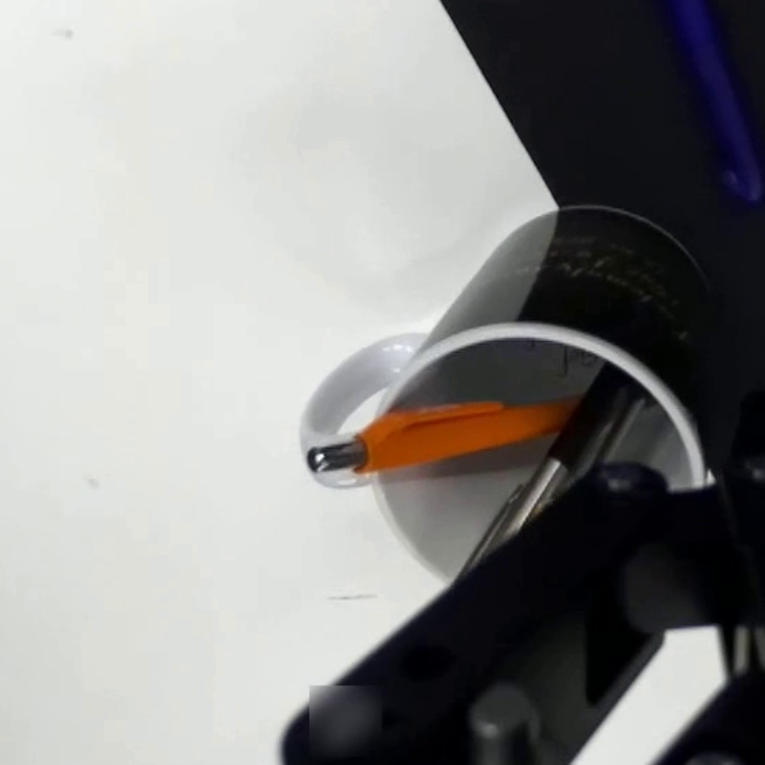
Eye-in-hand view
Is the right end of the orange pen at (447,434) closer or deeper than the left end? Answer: Deeper
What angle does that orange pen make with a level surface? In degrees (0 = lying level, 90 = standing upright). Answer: 52 deg
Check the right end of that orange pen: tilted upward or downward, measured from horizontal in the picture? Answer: Upward
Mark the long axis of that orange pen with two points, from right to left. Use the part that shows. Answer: (580,410) and (307,460)
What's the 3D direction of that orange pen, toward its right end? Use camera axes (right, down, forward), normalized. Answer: [0.81, -0.09, 0.58]
